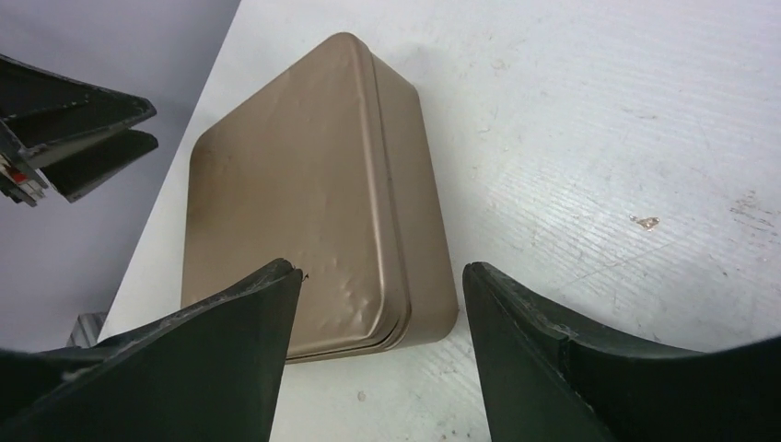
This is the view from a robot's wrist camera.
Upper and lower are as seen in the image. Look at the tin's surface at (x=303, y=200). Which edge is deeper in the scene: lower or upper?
Upper.
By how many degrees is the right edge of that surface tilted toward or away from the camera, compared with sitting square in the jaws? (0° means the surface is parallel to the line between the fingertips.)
36° toward.
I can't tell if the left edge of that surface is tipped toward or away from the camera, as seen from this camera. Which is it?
Away.
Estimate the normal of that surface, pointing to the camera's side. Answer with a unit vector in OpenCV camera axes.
(-0.57, -0.20, -0.79)
